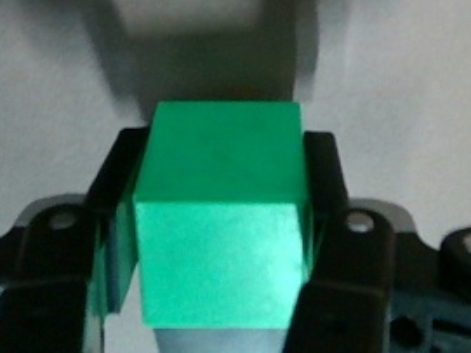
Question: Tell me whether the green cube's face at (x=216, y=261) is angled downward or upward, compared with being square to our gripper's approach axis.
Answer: Down.

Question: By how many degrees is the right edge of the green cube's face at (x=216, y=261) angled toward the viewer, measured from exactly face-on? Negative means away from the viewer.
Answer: 3

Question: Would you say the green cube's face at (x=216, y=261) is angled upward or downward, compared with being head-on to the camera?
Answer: Down.

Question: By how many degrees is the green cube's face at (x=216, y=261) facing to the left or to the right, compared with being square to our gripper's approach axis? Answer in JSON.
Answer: {"direction": "right", "degrees": 1}

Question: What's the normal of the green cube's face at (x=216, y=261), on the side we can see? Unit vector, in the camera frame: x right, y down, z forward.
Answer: [-0.02, 0.56, -0.83]

